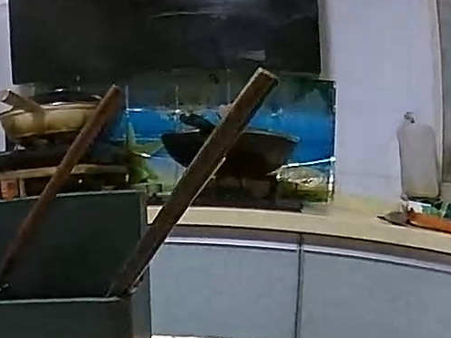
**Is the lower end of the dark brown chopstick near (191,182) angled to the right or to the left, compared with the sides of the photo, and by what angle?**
To the left by 35 degrees

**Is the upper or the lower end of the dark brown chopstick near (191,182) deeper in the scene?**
The lower end

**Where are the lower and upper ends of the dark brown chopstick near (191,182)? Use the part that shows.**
(115,297) and (271,73)

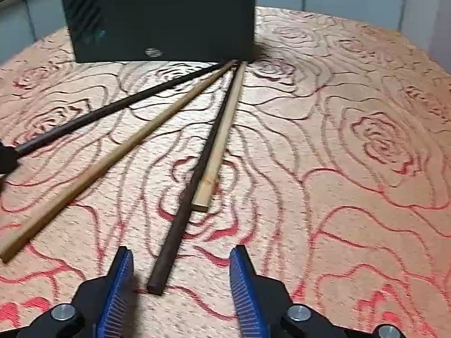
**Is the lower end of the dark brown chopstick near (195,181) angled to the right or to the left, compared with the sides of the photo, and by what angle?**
To the left by 21 degrees

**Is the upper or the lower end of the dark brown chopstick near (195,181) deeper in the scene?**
The upper end

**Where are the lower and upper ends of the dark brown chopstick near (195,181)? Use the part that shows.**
(151,293) and (237,69)

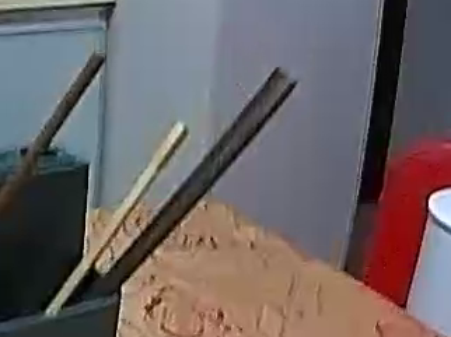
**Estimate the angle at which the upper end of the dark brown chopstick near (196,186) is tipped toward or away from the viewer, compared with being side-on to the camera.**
Toward the viewer by 7 degrees

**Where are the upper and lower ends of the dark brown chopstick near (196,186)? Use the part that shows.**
(289,76) and (99,294)

